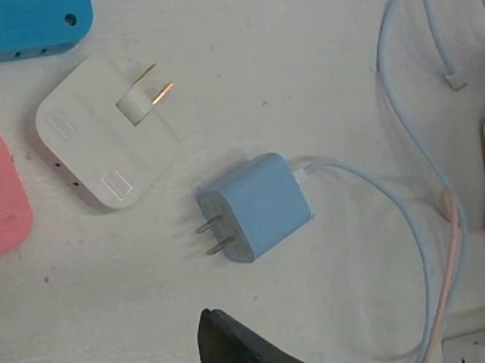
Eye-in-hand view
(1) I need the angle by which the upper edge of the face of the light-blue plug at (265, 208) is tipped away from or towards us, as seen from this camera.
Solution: 6° away from us
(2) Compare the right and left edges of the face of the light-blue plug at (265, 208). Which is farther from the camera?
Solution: the right edge
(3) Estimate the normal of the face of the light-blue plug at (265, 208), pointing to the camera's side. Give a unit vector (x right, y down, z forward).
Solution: (0.57, -0.13, -0.81)
